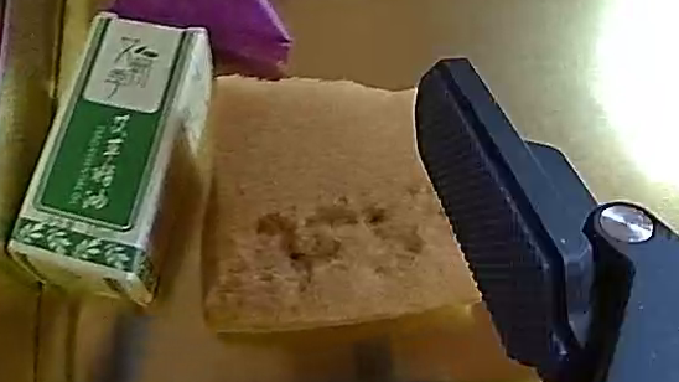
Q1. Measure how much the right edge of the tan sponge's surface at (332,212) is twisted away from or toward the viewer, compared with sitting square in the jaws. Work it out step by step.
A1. Normal (right, down, forward): x=0.20, y=-0.22, z=-0.95
Line between the fingertips: x=0.98, y=-0.04, z=0.21
Result: 0°

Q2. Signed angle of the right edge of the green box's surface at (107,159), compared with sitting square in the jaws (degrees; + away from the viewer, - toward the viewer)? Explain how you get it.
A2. Normal (right, down, forward): x=0.07, y=-0.33, z=-0.94
Line between the fingertips: x=0.98, y=-0.04, z=0.21
Result: -7

